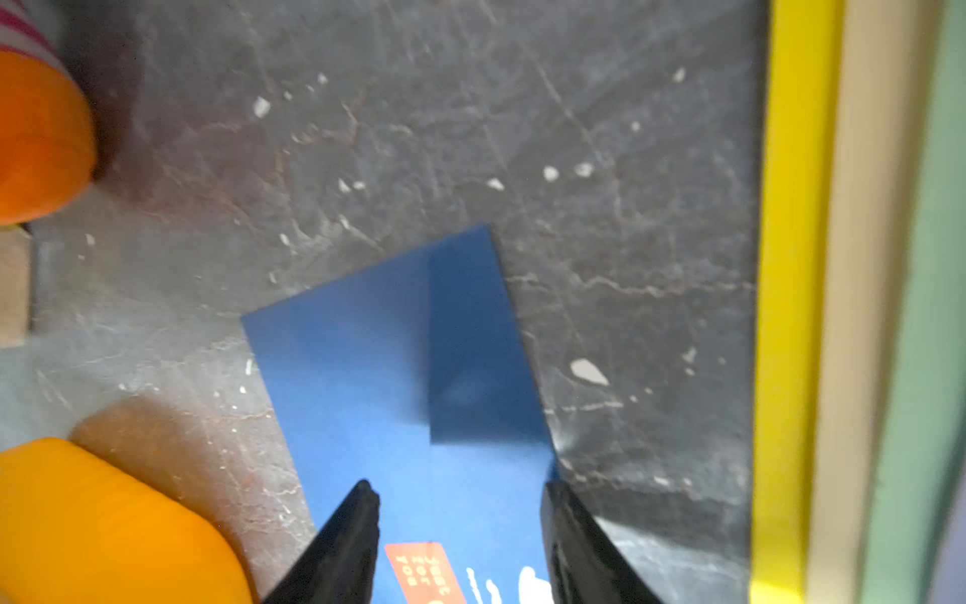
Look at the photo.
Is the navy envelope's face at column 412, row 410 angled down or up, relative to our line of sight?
down
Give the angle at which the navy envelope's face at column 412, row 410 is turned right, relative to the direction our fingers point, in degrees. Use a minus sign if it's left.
-23
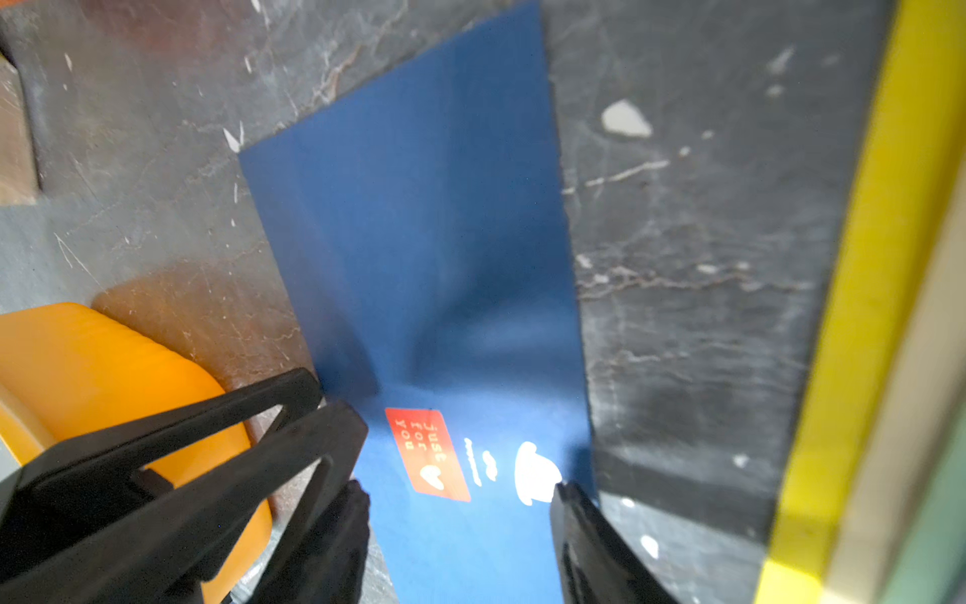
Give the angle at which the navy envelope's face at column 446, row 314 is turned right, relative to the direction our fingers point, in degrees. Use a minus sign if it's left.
-26
